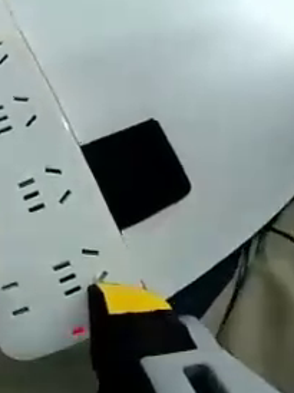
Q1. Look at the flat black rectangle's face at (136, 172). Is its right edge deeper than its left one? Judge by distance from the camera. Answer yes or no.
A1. yes

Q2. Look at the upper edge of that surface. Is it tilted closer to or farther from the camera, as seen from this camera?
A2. farther from the camera

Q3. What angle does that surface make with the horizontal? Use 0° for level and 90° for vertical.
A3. 0 deg

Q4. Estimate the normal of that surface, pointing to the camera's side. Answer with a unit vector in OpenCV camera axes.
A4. (0.41, -0.23, -0.88)

